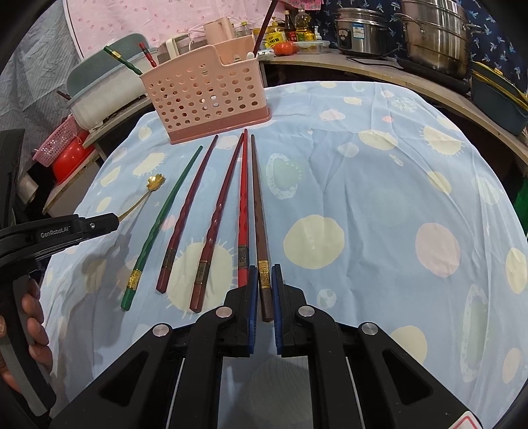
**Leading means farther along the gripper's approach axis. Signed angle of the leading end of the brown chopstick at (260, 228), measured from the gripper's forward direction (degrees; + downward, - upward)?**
-31

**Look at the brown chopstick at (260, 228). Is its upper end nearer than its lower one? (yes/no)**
No.

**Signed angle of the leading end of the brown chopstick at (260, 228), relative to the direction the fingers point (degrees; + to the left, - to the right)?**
5

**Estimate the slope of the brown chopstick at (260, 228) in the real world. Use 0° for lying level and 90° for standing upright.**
7°.

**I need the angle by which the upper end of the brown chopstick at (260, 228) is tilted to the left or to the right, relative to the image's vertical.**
Left by 5°.

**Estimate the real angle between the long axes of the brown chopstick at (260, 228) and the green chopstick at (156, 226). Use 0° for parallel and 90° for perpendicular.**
13°.

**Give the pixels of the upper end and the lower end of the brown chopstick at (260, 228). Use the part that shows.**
(252, 134) and (268, 322)

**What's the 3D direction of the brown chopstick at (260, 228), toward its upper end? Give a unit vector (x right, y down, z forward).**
(-0.07, -0.68, 0.73)

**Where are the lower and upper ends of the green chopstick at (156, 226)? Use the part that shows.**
(123, 311) and (202, 146)

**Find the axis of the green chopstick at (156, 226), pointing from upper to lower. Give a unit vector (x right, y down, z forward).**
(-0.12, 0.76, -0.64)

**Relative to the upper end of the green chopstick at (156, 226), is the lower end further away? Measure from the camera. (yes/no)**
No.

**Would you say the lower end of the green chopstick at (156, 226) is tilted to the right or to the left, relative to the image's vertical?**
Left.

